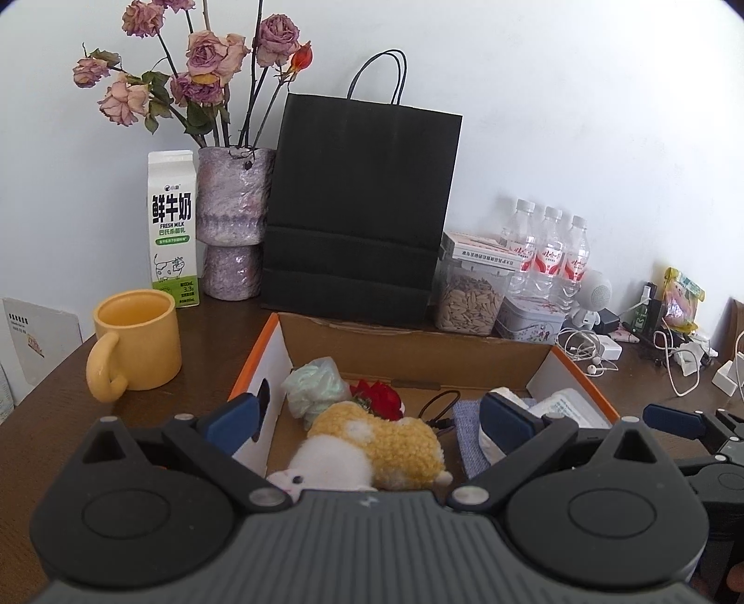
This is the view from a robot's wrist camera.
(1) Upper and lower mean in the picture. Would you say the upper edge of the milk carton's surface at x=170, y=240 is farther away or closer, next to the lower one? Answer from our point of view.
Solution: Closer.
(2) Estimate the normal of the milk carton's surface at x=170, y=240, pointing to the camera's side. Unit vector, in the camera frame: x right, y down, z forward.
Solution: x=0.62, y=0.36, z=-0.70
